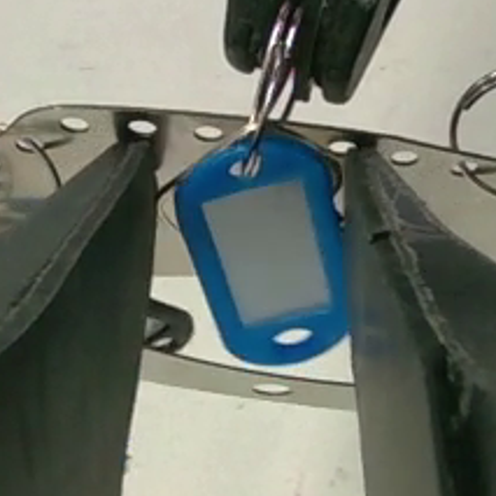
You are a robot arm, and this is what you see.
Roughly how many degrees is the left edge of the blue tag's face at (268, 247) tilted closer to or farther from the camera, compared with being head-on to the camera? Closer by 1 degree
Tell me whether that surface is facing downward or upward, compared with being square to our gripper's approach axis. Up
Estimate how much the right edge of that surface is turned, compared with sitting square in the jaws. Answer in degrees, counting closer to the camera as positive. -3
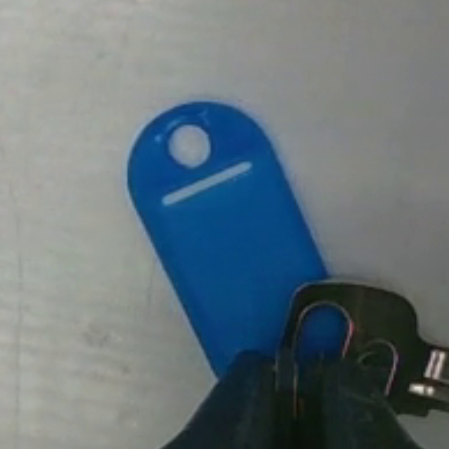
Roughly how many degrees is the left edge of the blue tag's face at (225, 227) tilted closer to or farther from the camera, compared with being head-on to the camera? Farther by 4 degrees
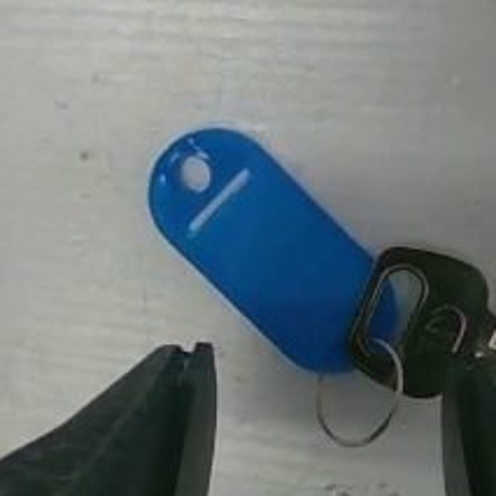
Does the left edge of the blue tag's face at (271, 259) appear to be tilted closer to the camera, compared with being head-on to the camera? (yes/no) No
